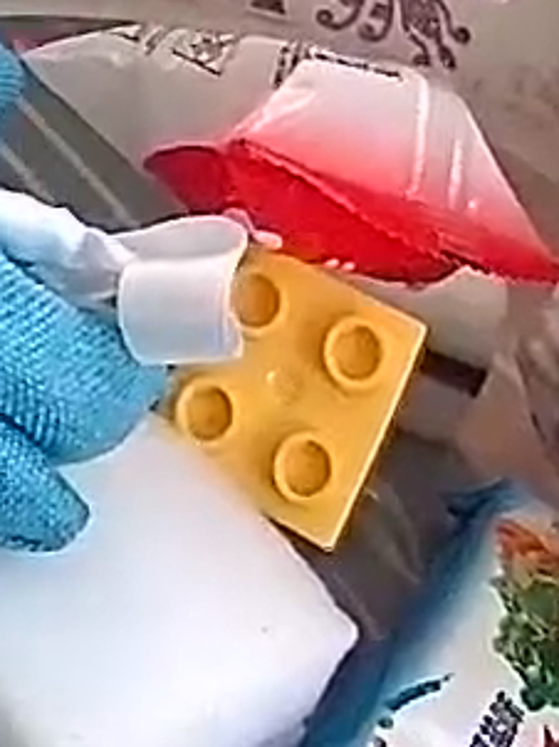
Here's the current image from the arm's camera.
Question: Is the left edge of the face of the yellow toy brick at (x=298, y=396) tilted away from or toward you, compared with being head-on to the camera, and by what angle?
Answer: 2 deg toward

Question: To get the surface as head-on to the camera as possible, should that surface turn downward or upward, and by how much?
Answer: turn it 4 deg down

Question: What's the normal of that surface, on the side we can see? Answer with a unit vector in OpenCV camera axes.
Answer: x=0.02, y=-0.08, z=-1.00

